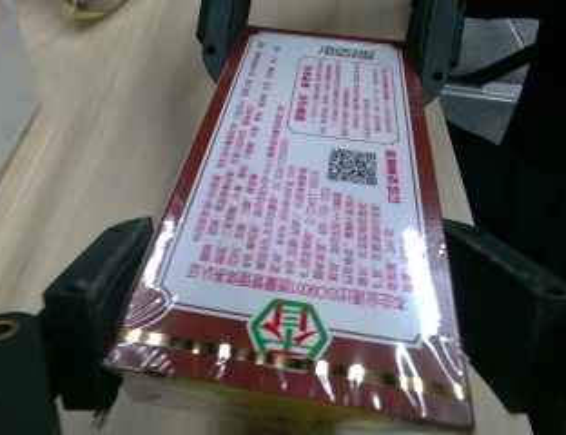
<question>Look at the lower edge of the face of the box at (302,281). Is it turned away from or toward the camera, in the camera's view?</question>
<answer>toward</answer>
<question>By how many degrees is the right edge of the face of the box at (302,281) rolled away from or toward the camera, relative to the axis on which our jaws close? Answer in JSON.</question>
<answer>{"direction": "away", "degrees": 1}</answer>
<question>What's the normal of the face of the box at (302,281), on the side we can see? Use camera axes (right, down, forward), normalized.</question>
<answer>(0.07, -0.63, -0.78)</answer>
